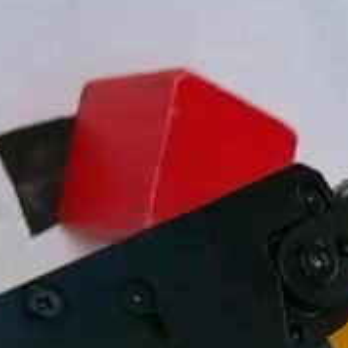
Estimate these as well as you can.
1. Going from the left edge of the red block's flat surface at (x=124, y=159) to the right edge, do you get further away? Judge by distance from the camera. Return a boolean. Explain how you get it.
Normal (right, down, forward): (-0.80, -0.30, -0.52)
Result: false
